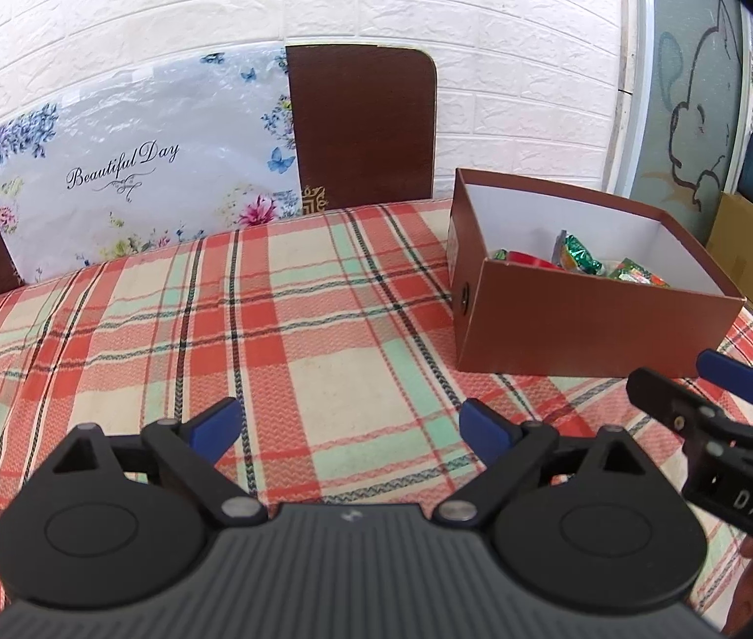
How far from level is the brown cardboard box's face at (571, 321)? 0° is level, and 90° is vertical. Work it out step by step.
Normal (right, down, forward): x=-0.12, y=0.69, z=-0.71
Up: x=0.04, y=-0.75, z=-0.66
Result: 87°
